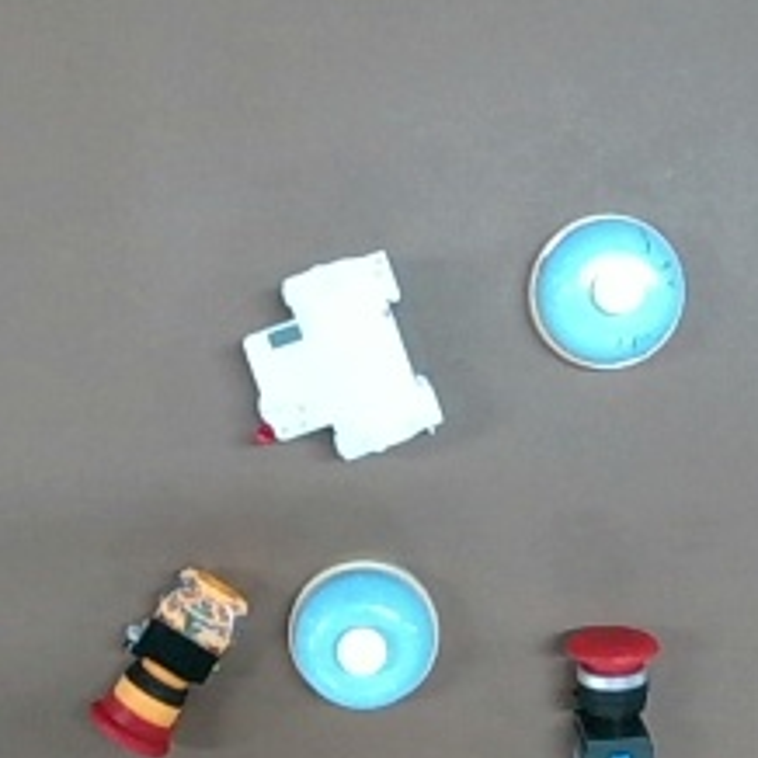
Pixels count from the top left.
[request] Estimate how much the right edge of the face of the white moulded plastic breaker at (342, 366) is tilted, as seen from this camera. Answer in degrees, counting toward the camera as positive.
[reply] 2
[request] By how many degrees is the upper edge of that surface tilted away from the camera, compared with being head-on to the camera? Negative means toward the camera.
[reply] -1
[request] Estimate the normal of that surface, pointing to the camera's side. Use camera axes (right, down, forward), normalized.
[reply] x=-0.01, y=0.03, z=-1.00
